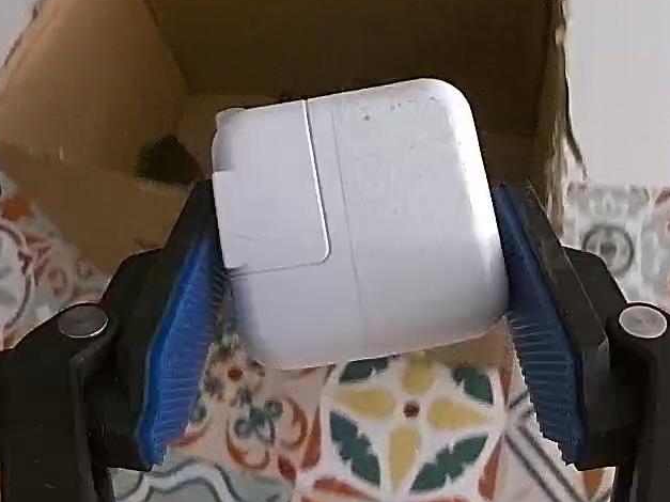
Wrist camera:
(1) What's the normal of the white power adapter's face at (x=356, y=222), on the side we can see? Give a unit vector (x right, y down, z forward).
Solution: (-0.04, -0.07, -1.00)
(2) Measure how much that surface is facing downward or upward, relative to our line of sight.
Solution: 6° up.
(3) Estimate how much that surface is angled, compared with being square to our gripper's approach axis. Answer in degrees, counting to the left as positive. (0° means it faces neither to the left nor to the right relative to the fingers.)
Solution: 1
